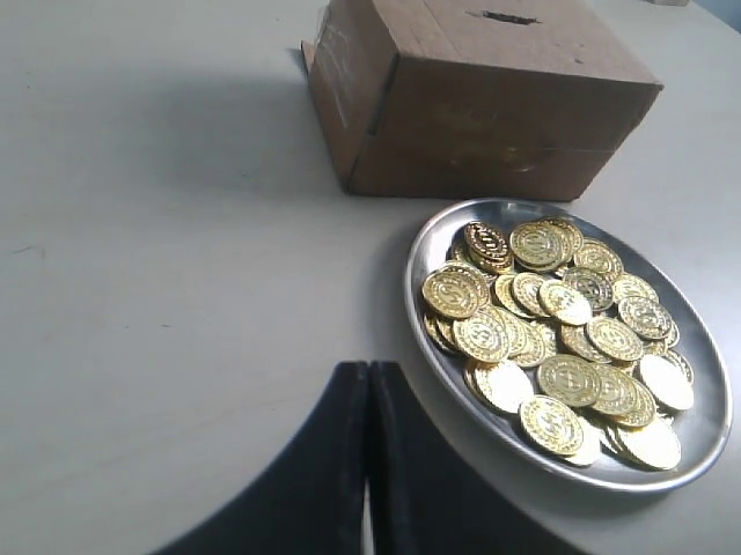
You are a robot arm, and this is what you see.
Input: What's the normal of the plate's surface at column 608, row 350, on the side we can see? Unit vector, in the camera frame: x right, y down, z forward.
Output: (0.25, -0.64, -0.73)
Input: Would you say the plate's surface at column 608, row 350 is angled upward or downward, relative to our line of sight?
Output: up
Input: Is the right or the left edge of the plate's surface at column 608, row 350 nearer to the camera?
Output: left
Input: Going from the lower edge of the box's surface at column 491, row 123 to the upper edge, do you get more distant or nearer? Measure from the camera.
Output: nearer
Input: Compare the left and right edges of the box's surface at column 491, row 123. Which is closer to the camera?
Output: left
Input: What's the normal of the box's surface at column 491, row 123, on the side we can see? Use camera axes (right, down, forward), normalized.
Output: (0.25, 0.77, -0.58)
